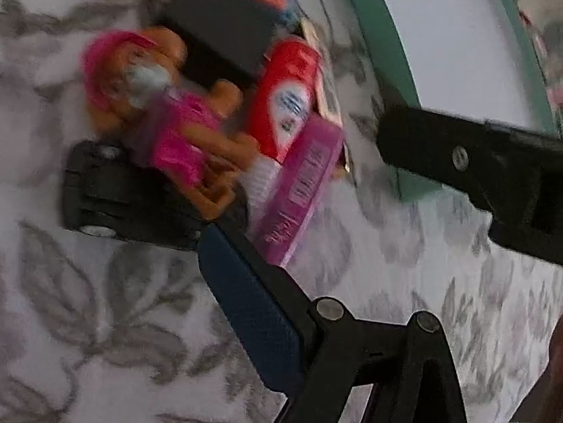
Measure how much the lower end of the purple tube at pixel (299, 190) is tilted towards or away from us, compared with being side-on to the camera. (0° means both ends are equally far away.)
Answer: Towards us by 11 deg
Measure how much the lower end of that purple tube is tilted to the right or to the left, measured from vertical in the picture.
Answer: To the left by 25 deg
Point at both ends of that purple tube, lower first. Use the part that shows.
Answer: (263, 259) and (329, 119)
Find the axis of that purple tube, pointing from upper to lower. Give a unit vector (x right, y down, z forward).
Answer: [-0.46, 0.88, -0.13]
